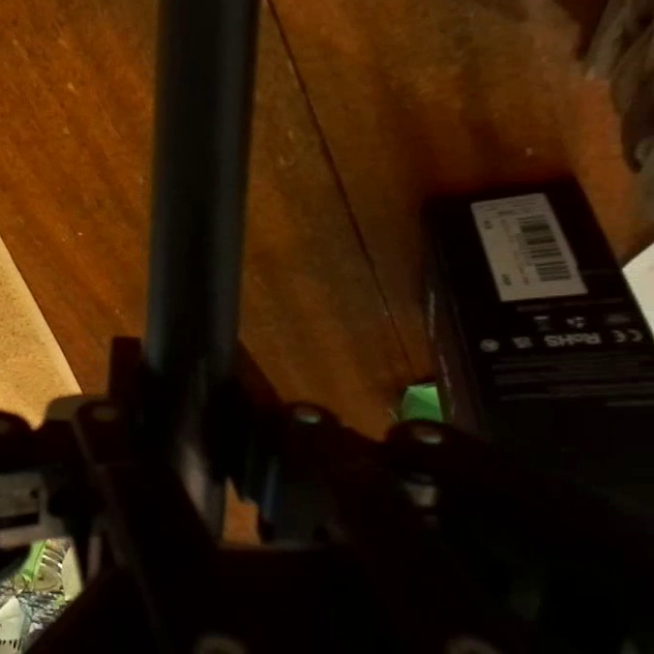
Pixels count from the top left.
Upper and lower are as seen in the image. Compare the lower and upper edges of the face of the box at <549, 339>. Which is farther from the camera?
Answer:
the upper edge
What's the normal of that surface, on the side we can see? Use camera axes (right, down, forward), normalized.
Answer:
(-0.04, -0.65, -0.76)
